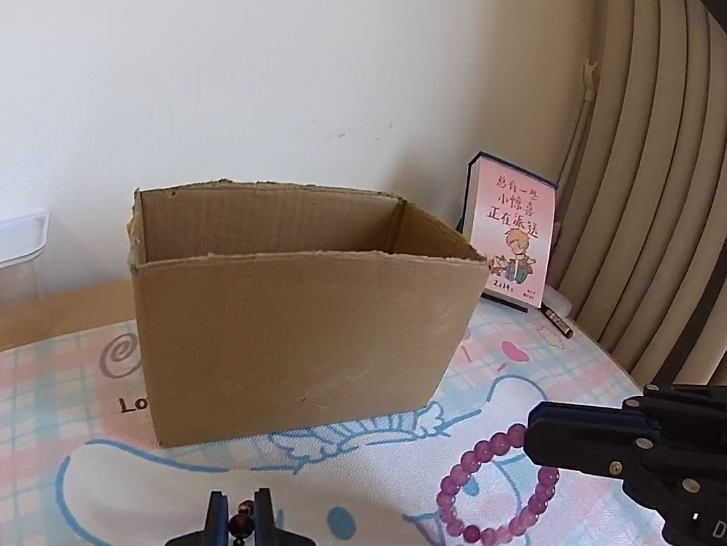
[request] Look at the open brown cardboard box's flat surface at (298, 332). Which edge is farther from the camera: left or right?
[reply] right
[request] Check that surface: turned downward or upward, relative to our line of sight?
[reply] down
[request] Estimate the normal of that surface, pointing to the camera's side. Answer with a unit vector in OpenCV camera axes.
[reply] x=0.42, y=0.52, z=-0.74
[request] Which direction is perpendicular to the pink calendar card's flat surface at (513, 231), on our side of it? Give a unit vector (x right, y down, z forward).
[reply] x=0.09, y=-0.05, z=-1.00
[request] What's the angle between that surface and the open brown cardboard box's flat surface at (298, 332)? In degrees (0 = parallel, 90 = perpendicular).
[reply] 41 degrees
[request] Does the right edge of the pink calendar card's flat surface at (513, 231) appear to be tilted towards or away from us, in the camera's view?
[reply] away
